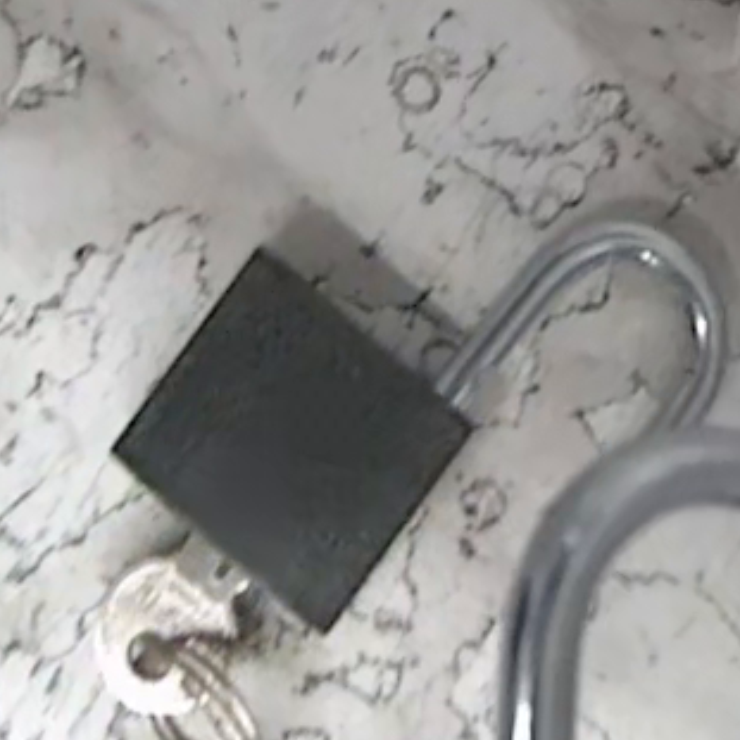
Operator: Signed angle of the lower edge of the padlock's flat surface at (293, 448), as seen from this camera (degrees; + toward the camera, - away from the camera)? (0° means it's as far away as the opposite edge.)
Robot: -5
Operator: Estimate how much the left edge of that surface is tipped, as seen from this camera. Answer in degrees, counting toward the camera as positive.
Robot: -5
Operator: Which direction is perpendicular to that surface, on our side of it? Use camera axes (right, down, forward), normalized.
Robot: [-0.04, 0.04, -1.00]
